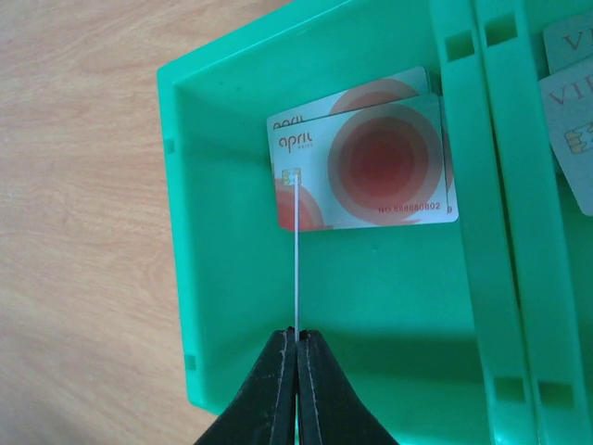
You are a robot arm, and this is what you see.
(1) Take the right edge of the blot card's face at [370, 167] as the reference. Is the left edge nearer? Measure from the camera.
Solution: No
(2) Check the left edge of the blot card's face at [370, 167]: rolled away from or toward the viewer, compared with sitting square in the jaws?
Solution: Away from the viewer
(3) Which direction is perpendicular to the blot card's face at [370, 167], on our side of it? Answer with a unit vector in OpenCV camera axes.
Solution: [-0.51, 0.04, -0.86]
